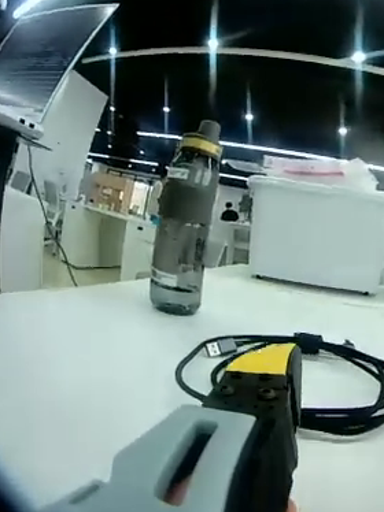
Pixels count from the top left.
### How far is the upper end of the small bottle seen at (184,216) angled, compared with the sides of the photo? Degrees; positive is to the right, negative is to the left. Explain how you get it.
Ends: upper (209,120); lower (171,313)
Result: 11

